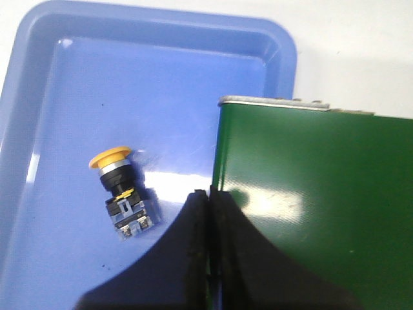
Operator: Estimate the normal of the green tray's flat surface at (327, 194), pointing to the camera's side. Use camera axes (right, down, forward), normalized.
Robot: x=-0.09, y=-0.11, z=-0.99
